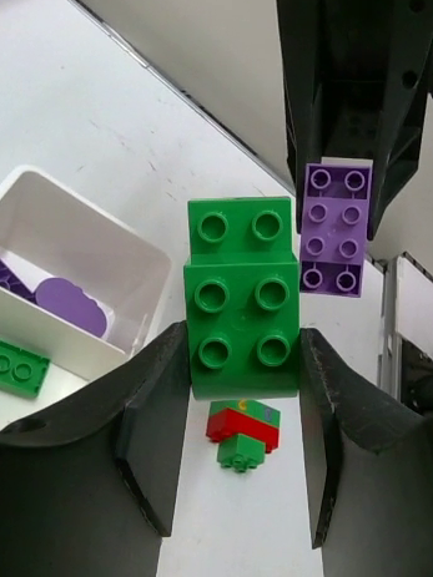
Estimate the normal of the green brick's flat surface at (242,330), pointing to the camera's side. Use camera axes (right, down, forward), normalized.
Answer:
x=-0.09, y=0.13, z=-0.99
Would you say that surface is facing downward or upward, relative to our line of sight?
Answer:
down
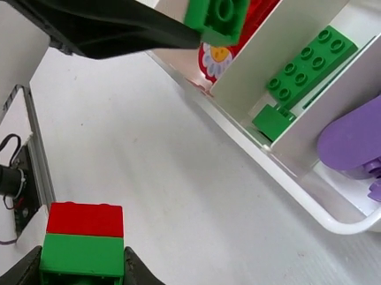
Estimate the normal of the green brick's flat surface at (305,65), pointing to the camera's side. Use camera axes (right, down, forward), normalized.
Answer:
x=-0.64, y=-0.33, z=-0.70
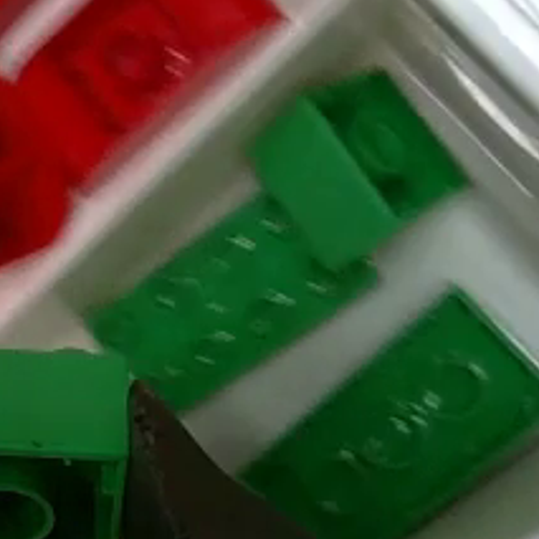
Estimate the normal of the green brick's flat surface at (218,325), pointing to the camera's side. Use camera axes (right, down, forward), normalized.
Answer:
x=-0.16, y=0.22, z=-0.96
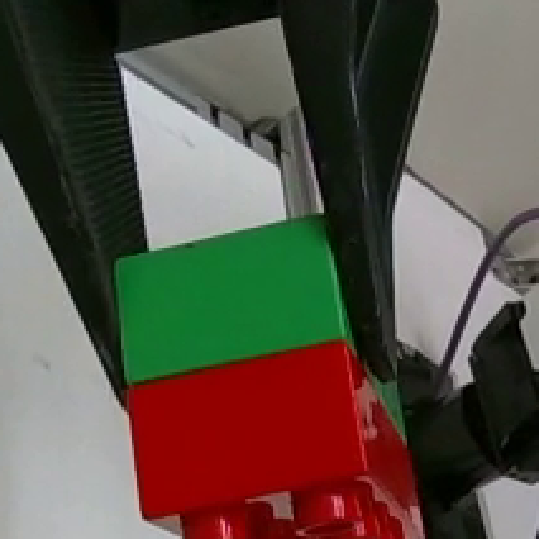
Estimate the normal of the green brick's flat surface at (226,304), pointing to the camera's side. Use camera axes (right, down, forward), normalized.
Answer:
x=-0.26, y=-0.41, z=-0.87
